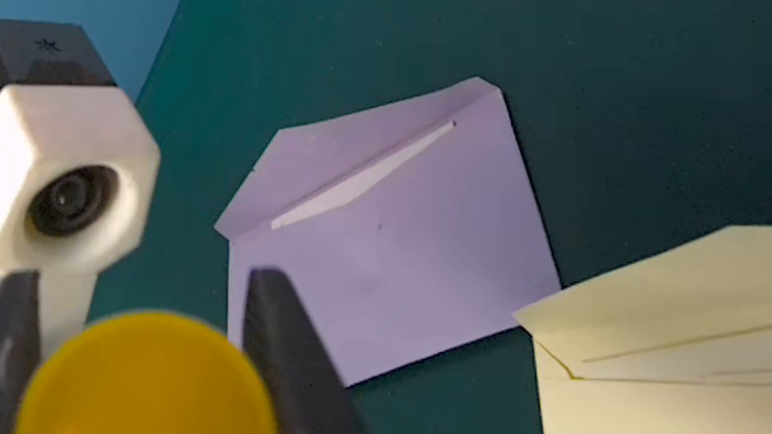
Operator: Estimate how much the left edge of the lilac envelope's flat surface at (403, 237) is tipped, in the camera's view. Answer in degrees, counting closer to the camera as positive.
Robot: -40
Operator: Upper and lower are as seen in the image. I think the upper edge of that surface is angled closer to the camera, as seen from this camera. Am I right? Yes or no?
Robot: no
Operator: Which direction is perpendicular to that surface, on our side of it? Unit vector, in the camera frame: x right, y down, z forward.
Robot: x=-0.62, y=-0.35, z=-0.70
